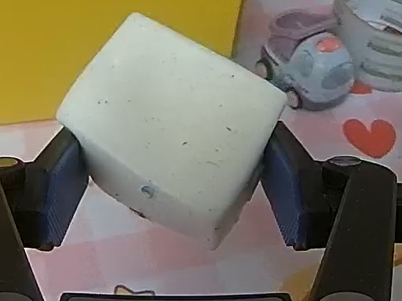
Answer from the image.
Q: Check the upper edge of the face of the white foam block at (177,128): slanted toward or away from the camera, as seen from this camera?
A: away
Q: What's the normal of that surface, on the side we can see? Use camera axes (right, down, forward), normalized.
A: [0.02, -0.35, -0.94]
